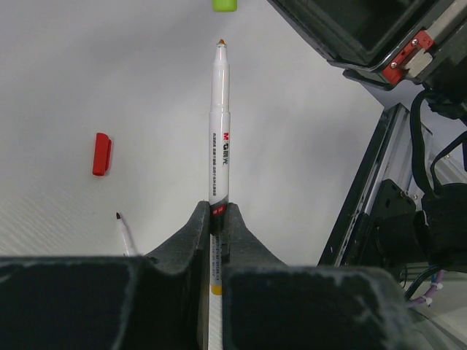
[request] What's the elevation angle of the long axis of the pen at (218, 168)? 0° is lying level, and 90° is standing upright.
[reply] 27 deg
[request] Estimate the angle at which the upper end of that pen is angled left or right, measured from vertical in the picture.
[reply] right by 2 deg
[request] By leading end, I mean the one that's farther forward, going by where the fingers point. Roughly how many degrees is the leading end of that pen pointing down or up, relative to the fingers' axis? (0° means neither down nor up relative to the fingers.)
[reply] up by 48 deg
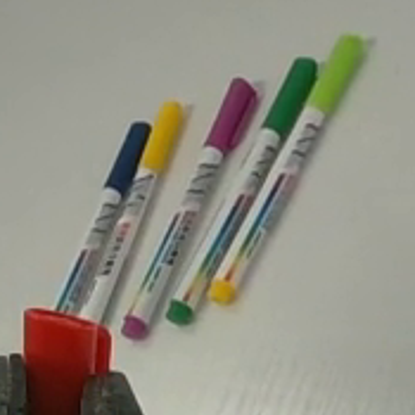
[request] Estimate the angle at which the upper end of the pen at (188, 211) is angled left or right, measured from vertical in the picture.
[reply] right by 25 deg
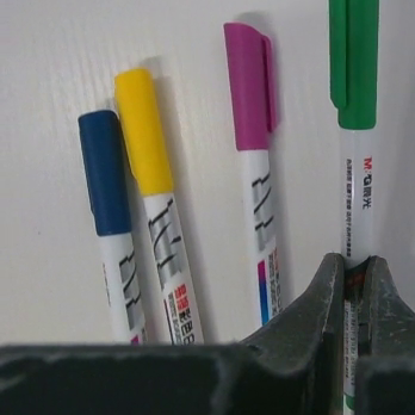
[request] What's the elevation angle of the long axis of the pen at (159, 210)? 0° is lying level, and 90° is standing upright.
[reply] 2 deg
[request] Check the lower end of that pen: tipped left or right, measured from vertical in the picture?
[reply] right
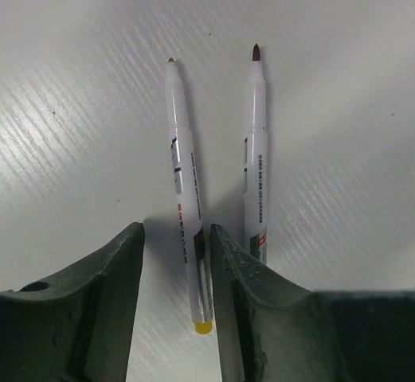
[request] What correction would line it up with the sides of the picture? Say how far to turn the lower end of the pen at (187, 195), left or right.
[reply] turn it left by 7 deg
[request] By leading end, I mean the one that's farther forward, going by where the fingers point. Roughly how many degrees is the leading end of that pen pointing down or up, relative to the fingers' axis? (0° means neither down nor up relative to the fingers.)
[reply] up by 52 deg
